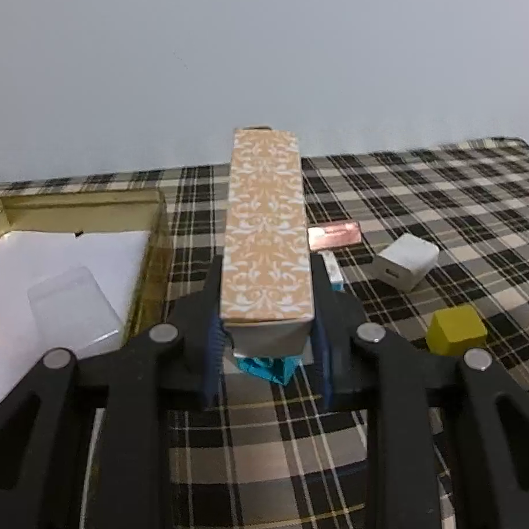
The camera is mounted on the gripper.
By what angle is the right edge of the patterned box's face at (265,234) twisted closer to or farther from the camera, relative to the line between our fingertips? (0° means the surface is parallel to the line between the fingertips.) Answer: 1 deg farther from the camera
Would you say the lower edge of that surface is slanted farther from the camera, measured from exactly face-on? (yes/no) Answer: No
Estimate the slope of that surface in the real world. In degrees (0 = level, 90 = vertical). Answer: 24 deg
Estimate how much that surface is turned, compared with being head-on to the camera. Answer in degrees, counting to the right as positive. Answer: 2
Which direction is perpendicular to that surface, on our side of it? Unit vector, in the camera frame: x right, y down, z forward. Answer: [0.03, -0.48, -0.88]
